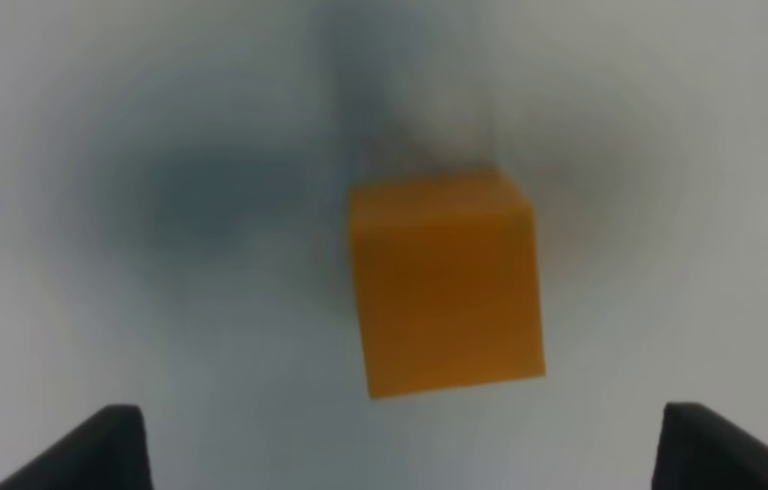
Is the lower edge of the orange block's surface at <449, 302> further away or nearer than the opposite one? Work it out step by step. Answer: Normal (right, down, forward): [0.02, 0.28, -0.96]
Result: Further away
